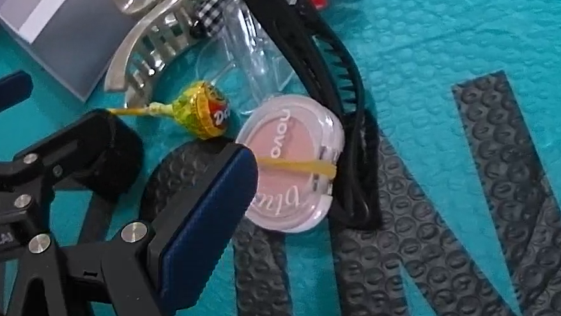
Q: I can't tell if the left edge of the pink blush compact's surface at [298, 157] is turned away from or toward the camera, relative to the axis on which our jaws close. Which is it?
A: Away
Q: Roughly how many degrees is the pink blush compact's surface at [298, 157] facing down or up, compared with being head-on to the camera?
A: Up by 16 degrees
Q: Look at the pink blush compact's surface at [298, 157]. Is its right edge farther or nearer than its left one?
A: Nearer
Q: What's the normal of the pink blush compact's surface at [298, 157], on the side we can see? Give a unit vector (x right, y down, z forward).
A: x=-0.60, y=-0.23, z=-0.77
